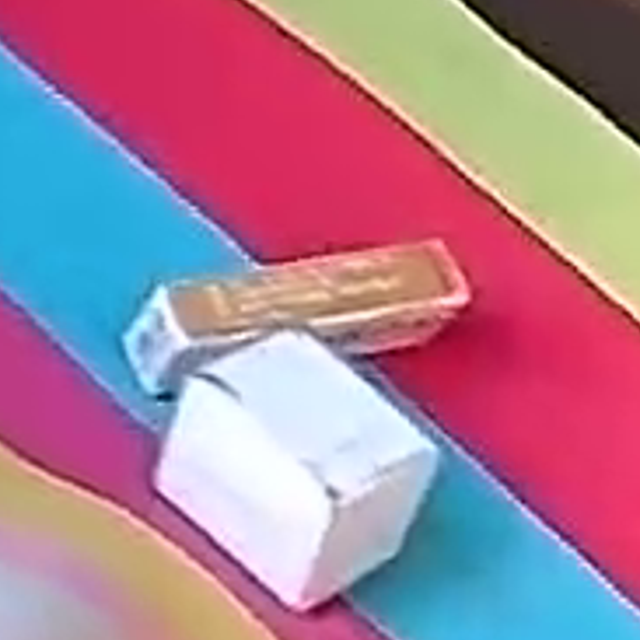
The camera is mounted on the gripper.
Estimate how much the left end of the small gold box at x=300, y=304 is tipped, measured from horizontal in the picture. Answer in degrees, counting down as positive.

7

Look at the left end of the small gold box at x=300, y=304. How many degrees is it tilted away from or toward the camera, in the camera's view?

31° toward

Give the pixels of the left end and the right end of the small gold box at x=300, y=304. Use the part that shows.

x=126, y=326 and x=473, y=286

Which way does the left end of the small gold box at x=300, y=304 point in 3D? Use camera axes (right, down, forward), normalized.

x=-0.85, y=0.14, z=-0.51

